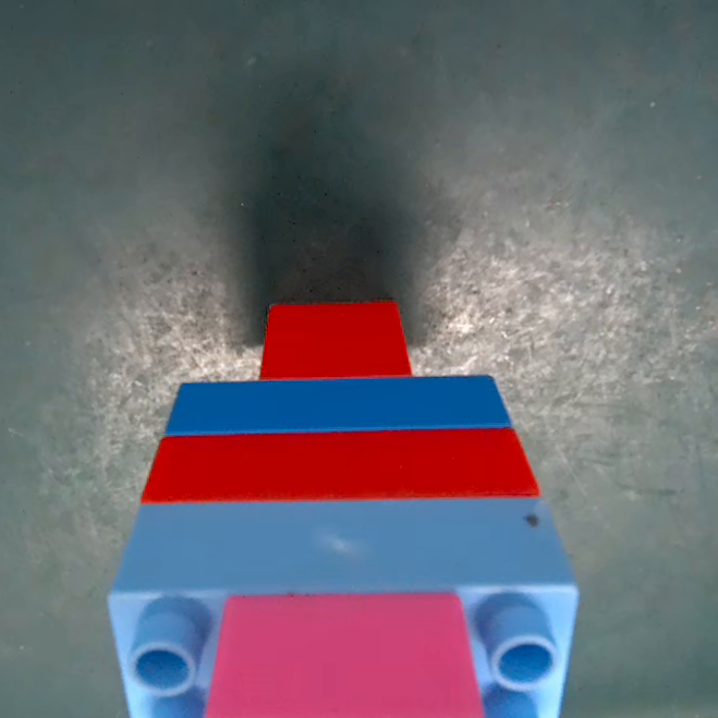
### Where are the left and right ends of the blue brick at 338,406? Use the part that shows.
165,409 and 510,402

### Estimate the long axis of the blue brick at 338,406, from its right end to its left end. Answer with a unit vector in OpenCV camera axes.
(-0.99, 0.02, -0.10)

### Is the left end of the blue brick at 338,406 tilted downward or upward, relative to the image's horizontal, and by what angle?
1 degree downward.

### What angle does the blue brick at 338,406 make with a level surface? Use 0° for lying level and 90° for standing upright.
4 degrees.

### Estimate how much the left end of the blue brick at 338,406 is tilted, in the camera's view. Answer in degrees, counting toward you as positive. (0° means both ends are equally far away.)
4

